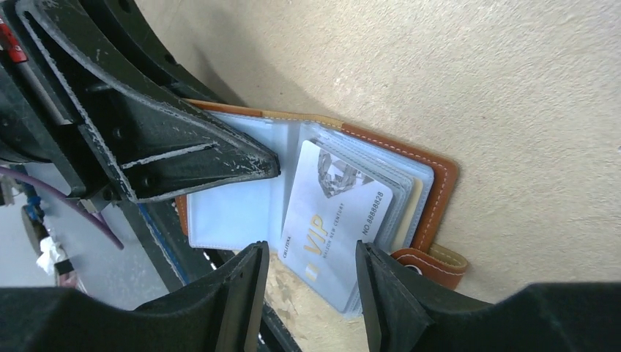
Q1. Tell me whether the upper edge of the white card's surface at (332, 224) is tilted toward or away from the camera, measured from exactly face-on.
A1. Toward the camera

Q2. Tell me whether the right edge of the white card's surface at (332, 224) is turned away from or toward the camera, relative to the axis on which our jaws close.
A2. Toward the camera

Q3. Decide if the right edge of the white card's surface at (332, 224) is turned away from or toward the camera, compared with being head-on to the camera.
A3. Toward the camera

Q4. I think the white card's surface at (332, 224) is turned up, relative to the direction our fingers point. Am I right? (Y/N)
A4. Y

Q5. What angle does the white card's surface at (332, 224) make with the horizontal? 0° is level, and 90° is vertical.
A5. 3 deg

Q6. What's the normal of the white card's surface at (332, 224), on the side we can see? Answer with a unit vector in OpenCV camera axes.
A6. x=-0.64, y=0.27, z=-0.72

